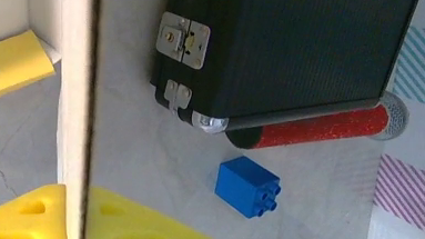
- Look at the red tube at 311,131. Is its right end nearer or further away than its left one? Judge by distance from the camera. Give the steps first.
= Ends: right 410,119; left 227,141
Axis, left to right (right, down, forward): (0.70, -0.08, 0.71)
Result: further away
